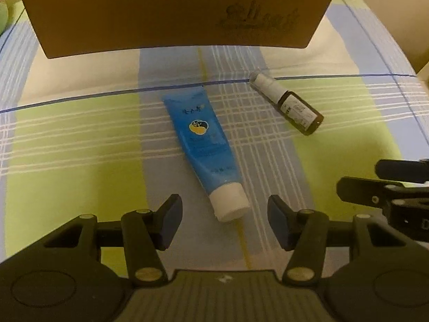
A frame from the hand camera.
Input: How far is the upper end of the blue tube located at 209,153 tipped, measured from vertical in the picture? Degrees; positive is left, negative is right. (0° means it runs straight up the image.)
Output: 23
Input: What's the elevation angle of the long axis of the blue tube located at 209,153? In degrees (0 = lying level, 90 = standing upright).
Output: 11 deg
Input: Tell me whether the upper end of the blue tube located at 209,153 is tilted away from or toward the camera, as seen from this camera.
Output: Away
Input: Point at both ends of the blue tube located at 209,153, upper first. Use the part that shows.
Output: 182,88 and 237,217
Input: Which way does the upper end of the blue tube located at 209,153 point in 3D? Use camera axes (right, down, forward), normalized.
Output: [-0.35, -0.80, 0.48]
